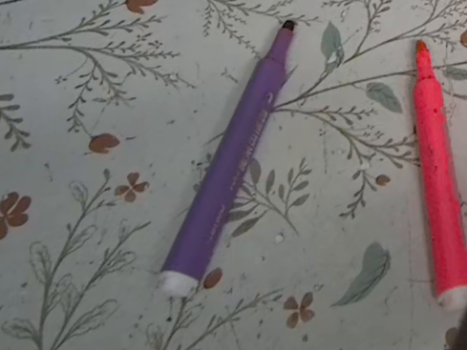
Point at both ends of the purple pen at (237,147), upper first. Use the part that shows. (293,21) and (170,295)
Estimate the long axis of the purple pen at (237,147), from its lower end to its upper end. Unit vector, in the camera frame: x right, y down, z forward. x=0.34, y=-0.89, z=0.30
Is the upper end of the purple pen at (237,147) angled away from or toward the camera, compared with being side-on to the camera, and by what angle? away by 20 deg
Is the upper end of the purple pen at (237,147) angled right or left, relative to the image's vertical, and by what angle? right by 24 deg
